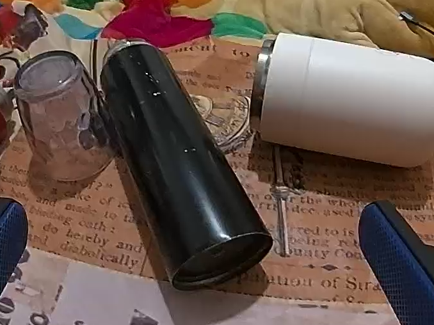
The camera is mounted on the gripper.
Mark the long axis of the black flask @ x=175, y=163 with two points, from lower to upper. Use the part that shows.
x=232, y=279 and x=120, y=44
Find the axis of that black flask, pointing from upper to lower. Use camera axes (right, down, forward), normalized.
x=0.41, y=0.71, z=-0.57
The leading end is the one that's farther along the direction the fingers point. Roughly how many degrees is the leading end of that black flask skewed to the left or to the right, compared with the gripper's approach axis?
left by 23 deg
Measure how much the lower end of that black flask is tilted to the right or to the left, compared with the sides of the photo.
right by 26 deg
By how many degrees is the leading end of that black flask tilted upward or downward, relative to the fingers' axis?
up by 25 deg
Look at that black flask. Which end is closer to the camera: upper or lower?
lower
